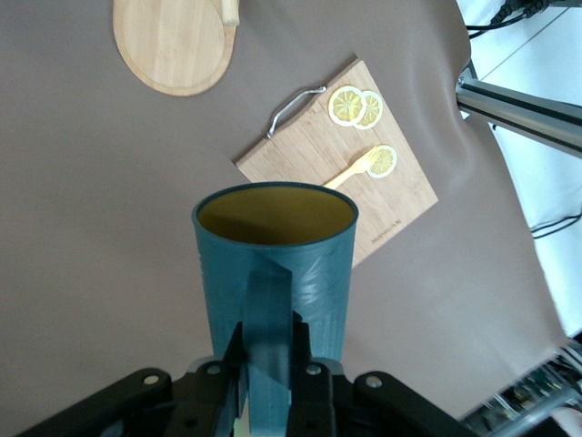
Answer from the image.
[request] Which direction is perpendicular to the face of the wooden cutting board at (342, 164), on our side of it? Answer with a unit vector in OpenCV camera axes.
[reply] (0.29, 0.52, -0.80)
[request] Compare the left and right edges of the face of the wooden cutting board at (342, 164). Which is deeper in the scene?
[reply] Right
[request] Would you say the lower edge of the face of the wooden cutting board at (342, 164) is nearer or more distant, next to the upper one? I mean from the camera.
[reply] More distant
